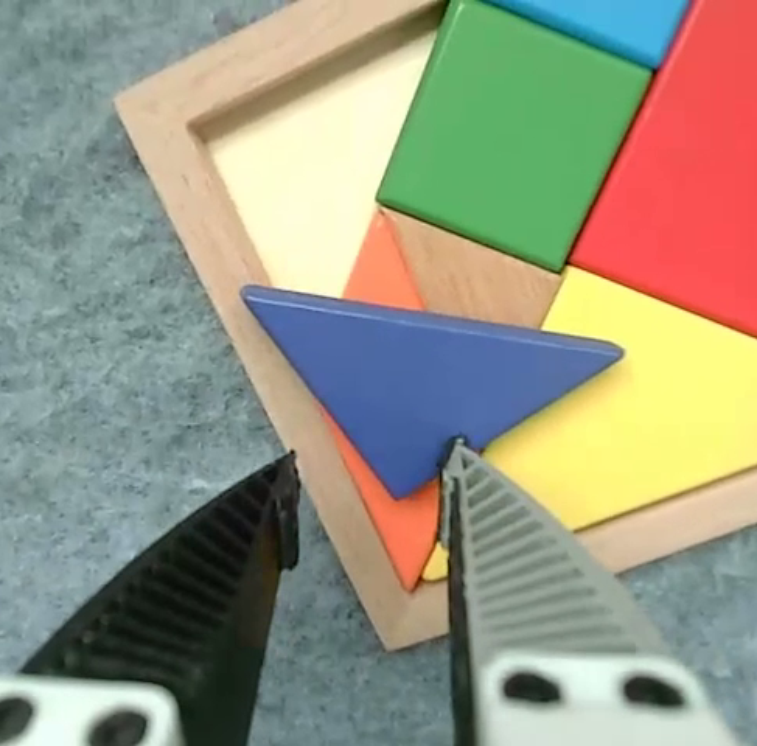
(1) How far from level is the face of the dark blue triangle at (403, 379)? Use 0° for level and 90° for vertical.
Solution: 8°.
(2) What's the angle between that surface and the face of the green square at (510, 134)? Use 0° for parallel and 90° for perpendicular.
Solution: 9°.
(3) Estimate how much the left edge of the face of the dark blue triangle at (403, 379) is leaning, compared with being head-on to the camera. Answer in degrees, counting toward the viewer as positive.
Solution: -1
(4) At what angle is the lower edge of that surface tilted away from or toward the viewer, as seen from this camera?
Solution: 24° away.
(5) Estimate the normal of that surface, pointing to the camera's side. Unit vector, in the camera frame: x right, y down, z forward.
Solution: [-0.04, 0.39, -0.92]
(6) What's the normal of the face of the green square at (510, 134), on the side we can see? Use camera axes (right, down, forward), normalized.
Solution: [0.00, 0.25, -0.97]
